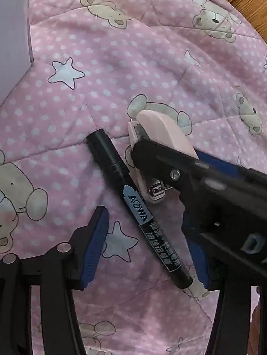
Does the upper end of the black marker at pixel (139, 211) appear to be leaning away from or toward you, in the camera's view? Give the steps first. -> Ends: upper (94, 131); lower (188, 287)
Axis, lower to upper (right, down, forward): [-0.49, -0.86, -0.09]
Result: Toward
